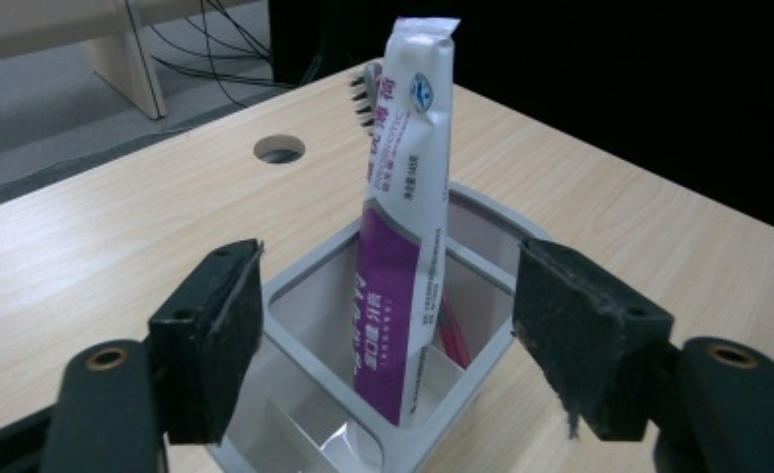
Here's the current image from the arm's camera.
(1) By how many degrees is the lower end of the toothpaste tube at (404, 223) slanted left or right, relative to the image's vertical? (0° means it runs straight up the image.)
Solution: left by 6°
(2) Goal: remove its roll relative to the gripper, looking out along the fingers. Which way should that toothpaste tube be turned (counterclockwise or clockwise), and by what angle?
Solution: turn it counterclockwise by 3°
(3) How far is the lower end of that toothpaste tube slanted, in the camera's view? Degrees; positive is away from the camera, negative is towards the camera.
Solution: 29
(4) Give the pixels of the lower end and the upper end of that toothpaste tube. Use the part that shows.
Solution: (382, 422) and (425, 17)
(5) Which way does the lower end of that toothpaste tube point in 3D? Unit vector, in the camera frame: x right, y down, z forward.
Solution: x=-0.08, y=0.90, z=0.42
